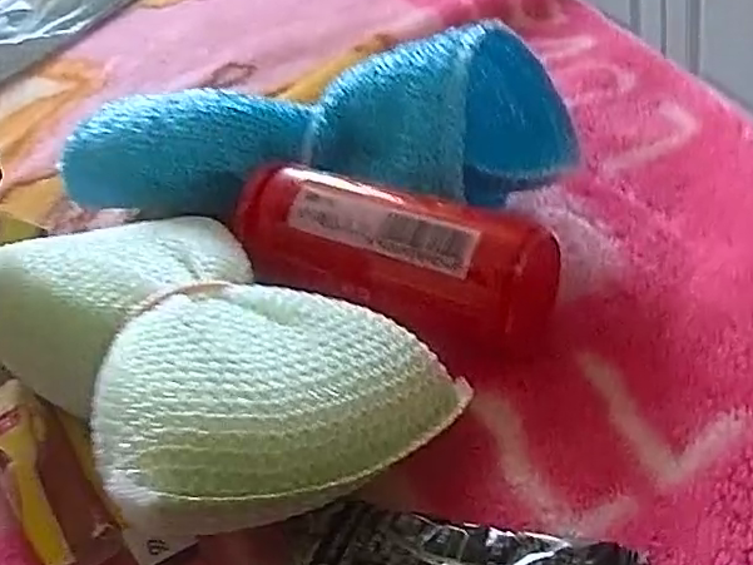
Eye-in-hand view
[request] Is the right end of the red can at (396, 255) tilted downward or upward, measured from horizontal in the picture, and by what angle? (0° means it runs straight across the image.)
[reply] Down by 18 degrees
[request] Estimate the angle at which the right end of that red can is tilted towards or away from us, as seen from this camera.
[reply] Towards by 32 degrees
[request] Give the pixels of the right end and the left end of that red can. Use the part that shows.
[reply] (553, 307) and (237, 206)
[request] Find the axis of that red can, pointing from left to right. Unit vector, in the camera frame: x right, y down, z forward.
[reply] x=0.81, y=0.28, z=-0.52
